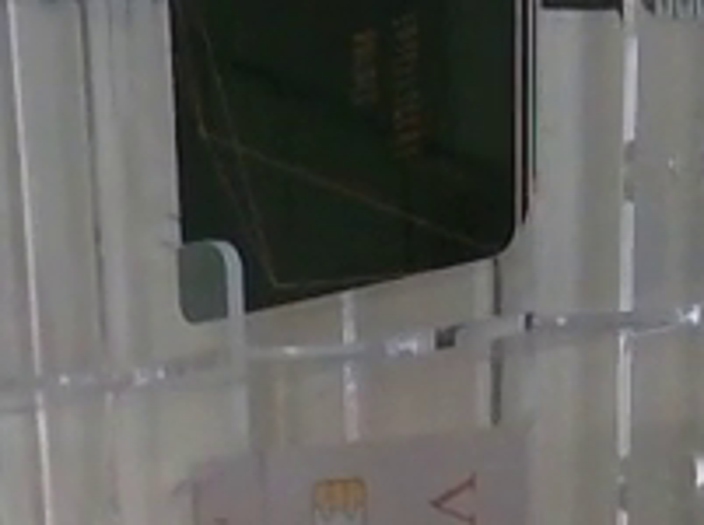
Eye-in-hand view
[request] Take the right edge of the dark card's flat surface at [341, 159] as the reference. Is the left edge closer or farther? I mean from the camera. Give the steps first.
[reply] Normal (right, down, forward): x=-0.66, y=-0.07, z=-0.75
Result: Farther
